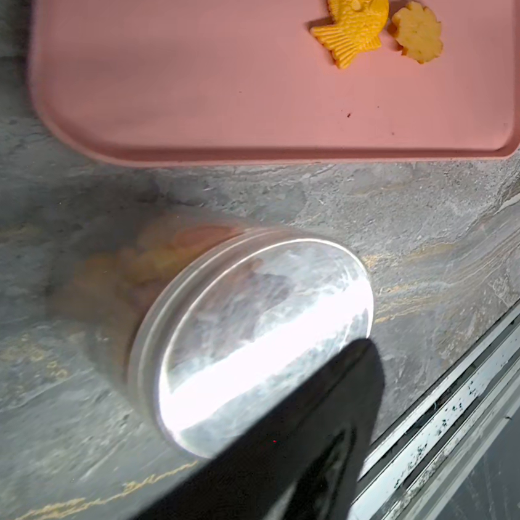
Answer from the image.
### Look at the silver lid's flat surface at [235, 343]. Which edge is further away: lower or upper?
lower

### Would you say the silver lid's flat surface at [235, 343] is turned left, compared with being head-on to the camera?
no

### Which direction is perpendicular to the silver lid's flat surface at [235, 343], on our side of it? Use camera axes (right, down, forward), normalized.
[0.34, 0.17, -0.92]

